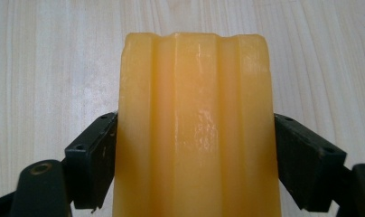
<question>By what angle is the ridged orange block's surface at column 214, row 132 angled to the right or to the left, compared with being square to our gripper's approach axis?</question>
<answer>5° to the right</answer>
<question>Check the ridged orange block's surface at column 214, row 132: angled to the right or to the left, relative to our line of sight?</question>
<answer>to the right</answer>
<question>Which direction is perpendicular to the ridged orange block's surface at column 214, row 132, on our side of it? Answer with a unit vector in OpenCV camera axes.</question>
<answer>(0.13, -0.15, -0.98)</answer>
